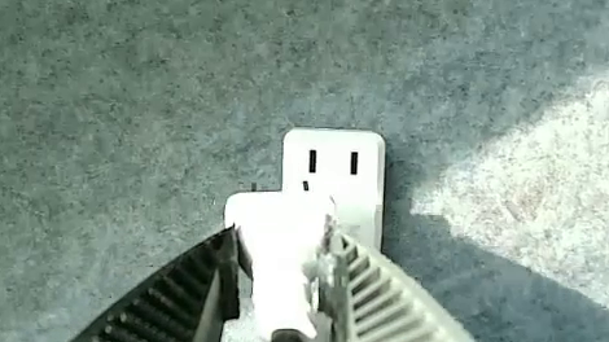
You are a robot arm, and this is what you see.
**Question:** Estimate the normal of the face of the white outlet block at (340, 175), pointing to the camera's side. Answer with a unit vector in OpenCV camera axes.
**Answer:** x=-0.06, y=0.07, z=-1.00

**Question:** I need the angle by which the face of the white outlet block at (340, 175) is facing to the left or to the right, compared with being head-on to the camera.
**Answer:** 0 deg

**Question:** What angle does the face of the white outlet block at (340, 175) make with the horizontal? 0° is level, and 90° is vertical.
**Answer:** 1 deg

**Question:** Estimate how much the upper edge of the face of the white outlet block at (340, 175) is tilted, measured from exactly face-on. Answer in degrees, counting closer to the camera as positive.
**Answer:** 4

